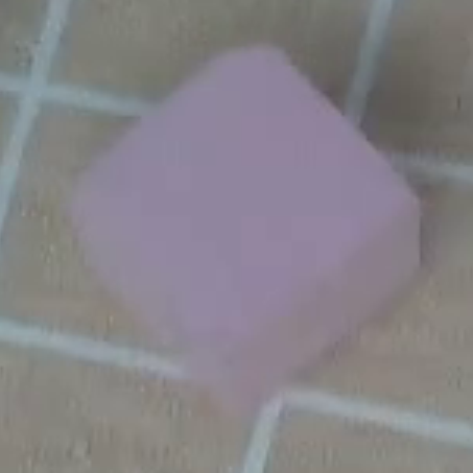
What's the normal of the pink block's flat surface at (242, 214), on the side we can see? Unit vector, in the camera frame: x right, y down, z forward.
x=-0.08, y=-0.33, z=-0.94
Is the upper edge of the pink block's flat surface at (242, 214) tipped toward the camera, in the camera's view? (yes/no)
no
